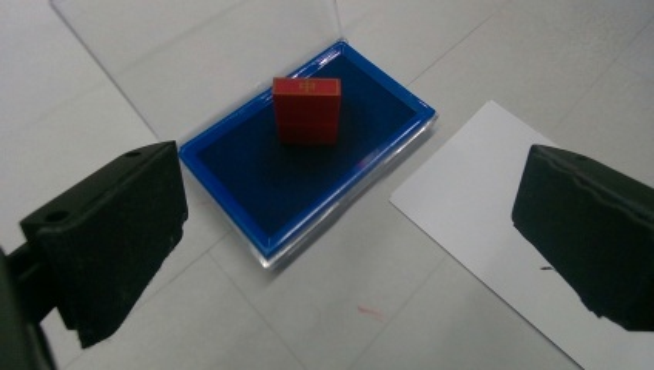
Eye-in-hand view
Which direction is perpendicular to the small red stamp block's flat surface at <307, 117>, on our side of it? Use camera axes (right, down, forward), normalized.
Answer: [0.02, 0.86, -0.51]
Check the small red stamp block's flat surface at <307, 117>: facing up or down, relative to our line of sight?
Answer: down
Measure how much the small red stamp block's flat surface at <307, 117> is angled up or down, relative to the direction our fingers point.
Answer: down by 42 degrees
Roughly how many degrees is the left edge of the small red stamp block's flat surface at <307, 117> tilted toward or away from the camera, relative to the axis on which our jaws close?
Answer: toward by 1 degree
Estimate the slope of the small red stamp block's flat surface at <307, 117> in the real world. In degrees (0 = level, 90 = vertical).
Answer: 85 degrees
